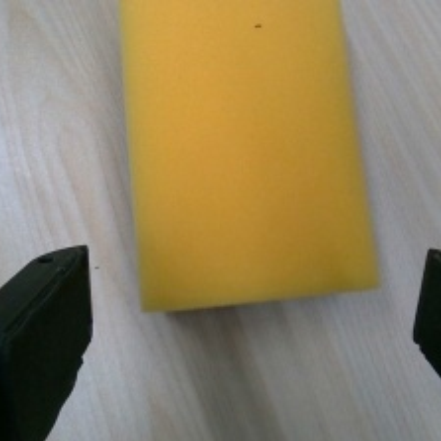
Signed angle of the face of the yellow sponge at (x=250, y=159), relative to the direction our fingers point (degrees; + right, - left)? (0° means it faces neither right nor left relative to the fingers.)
1
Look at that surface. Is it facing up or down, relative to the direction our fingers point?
Up
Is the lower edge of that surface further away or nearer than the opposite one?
Nearer
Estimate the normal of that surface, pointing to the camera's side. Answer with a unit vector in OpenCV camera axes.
(0.04, -0.13, -0.99)
